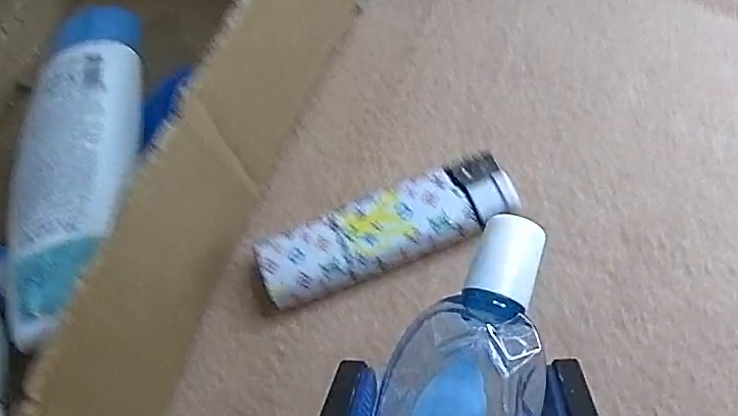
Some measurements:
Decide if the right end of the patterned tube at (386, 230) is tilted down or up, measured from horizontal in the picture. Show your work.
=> Ends: right (510, 177); left (262, 284)
Result: up
